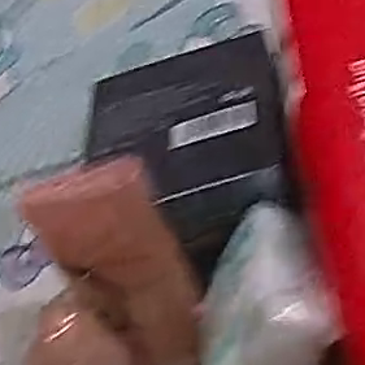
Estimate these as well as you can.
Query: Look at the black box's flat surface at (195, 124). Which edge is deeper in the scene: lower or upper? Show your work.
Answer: Normal (right, down, forward): [-0.37, -0.61, -0.70]
Result: The upper edge.
